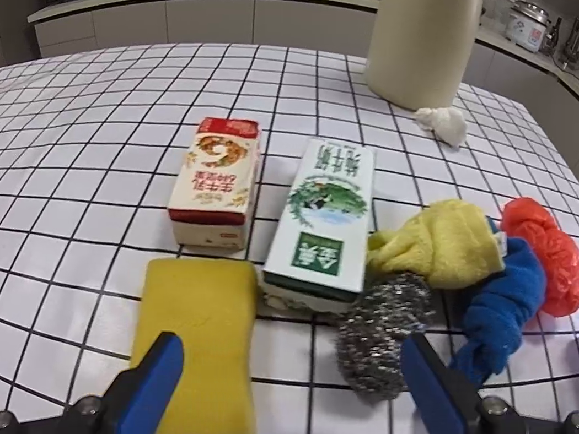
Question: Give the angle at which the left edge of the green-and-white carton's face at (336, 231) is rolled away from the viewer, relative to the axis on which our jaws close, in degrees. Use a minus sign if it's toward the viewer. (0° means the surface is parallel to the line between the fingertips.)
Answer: -3

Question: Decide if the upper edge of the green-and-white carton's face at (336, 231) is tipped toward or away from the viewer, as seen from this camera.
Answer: Away

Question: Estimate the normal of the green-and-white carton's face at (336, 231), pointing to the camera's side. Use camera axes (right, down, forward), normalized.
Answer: x=0.08, y=-0.65, z=-0.75

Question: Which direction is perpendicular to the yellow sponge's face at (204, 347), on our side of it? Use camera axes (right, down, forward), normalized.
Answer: x=0.10, y=-0.66, z=-0.74

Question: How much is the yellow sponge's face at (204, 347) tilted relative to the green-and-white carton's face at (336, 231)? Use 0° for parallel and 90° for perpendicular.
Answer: 2 degrees

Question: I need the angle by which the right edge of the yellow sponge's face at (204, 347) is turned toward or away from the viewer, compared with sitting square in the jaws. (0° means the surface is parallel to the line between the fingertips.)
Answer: Away by 5 degrees

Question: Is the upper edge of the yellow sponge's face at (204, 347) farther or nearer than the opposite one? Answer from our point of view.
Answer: Farther

